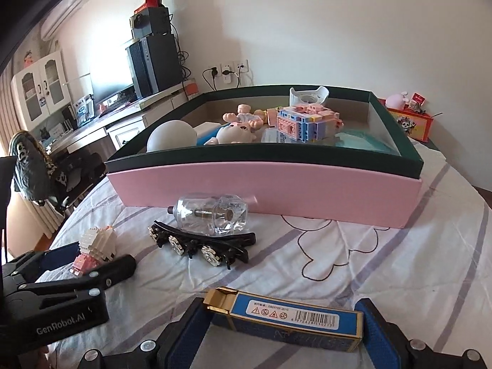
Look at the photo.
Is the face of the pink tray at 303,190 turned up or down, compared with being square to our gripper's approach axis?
Down.

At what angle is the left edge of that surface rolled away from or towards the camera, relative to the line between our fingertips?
Away by 11 degrees.

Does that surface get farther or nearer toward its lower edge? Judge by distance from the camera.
Farther.

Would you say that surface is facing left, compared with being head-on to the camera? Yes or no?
Yes.

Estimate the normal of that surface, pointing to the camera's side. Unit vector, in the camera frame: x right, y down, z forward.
[-0.30, 0.58, -0.76]

